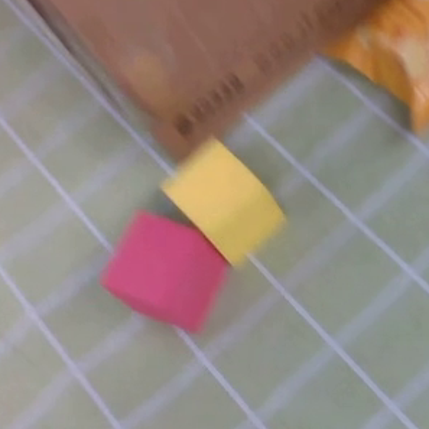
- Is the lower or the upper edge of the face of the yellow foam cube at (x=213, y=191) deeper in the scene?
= The upper edge
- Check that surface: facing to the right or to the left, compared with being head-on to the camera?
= To the left
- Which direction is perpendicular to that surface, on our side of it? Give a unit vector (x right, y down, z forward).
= (-0.37, -0.43, -0.83)
